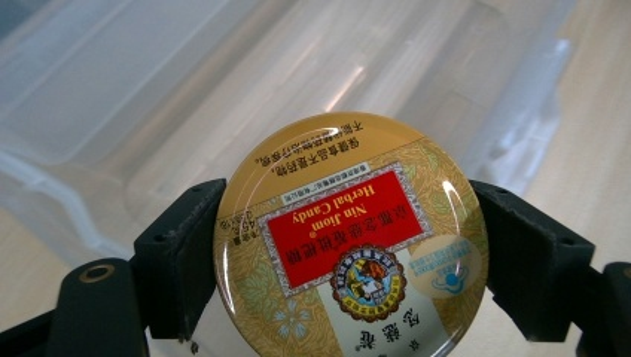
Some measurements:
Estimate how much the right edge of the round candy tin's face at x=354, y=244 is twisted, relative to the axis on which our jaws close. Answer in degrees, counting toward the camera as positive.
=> -1
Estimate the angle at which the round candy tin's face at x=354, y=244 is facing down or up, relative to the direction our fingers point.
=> 29 deg up
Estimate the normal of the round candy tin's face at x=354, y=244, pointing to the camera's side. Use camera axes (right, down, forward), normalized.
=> x=0.01, y=-0.20, z=-0.98
